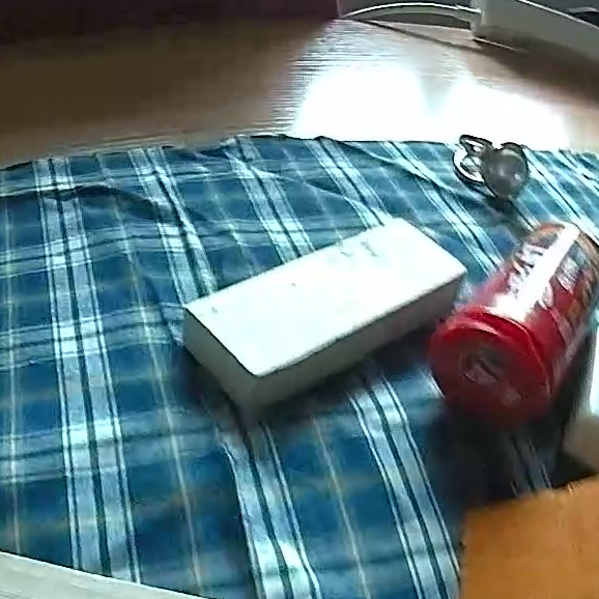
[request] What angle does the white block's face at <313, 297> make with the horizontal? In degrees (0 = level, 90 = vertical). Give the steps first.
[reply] Normal (right, down, forward): x=0.16, y=-0.76, z=-0.63
Up: x=0.16, y=-0.75, z=-0.64
Result: 1°
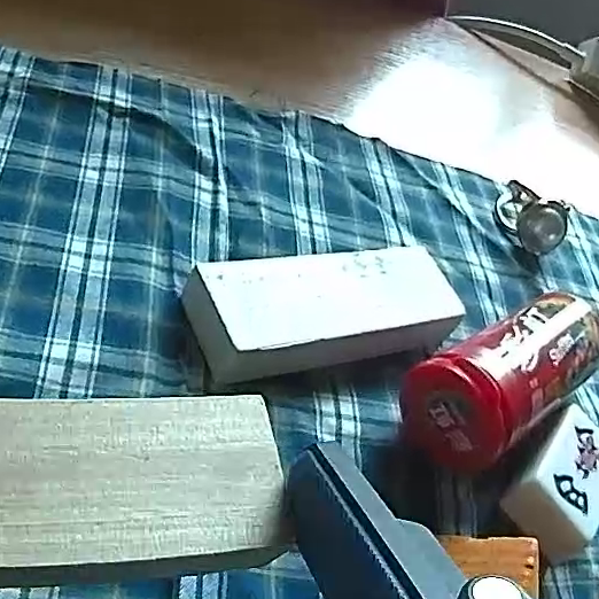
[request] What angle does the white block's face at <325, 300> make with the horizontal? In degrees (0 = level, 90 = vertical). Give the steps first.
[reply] Normal (right, down, forward): x=0.41, y=-0.64, z=-0.65
Up: x=0.41, y=-0.63, z=-0.66
Result: 1°
